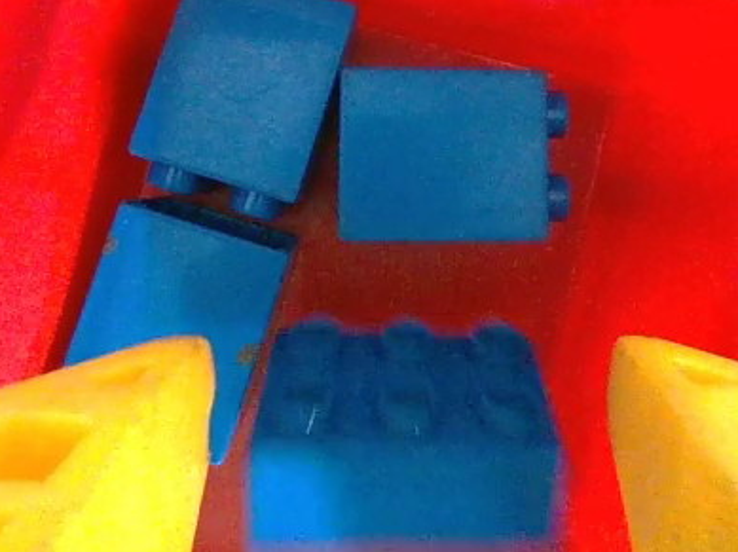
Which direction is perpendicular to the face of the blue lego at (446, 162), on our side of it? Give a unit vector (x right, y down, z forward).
x=-0.02, y=0.13, z=-0.99
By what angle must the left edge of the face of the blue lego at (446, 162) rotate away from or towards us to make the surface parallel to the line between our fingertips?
turn it 2 degrees away from us
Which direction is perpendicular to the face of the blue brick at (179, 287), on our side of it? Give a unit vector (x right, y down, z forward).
x=0.01, y=0.13, z=-0.99
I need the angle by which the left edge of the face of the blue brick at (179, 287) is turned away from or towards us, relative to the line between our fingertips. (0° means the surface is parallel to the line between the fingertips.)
4 degrees towards
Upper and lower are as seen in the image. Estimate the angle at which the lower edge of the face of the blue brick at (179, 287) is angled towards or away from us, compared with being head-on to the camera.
8 degrees away
